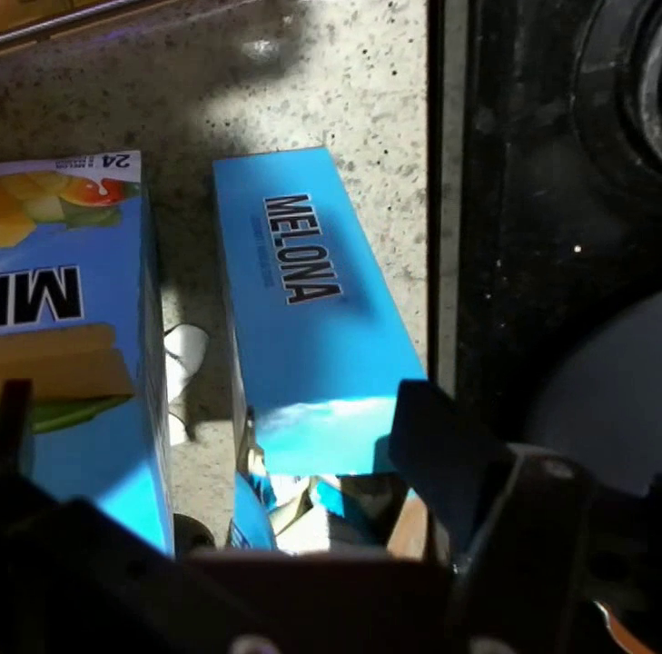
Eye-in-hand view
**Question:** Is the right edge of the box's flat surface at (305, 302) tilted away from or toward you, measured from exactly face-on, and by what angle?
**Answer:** 1 degree away

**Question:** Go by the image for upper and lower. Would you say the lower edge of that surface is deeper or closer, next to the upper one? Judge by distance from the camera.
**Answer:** closer

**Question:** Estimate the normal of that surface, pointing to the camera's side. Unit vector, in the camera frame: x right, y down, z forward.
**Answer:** (0.04, -0.77, -0.64)

